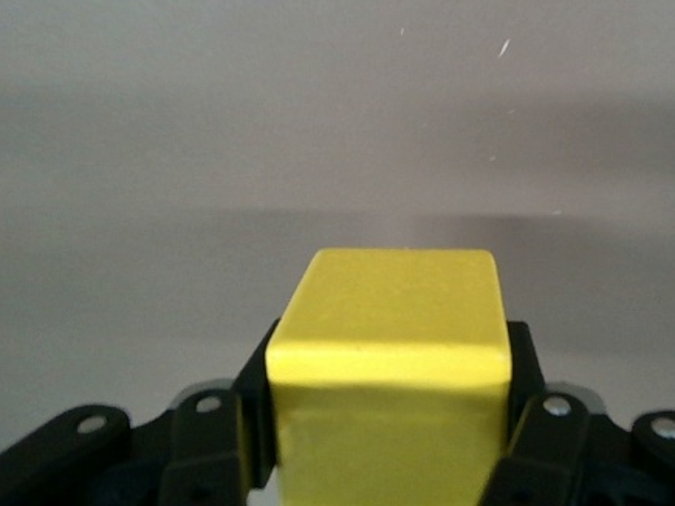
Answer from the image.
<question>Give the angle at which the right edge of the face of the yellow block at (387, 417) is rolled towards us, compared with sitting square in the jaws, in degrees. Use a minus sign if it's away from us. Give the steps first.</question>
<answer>Normal (right, down, forward): x=-0.17, y=0.38, z=-0.91
Line between the fingertips: x=0.99, y=0.00, z=-0.17
Result: 1</answer>
